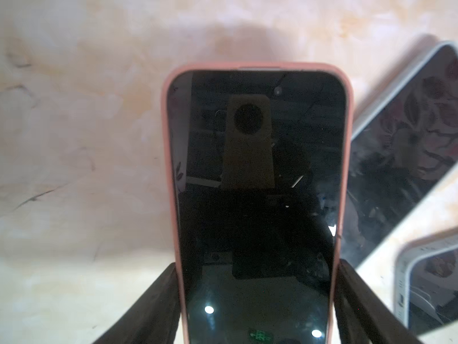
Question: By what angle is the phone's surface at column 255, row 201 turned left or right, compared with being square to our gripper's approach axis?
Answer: 2° right

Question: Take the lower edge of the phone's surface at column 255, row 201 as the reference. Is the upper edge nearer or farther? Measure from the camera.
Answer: nearer

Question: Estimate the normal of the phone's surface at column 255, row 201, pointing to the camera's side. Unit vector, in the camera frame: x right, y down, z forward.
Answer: x=-0.08, y=0.22, z=-0.97

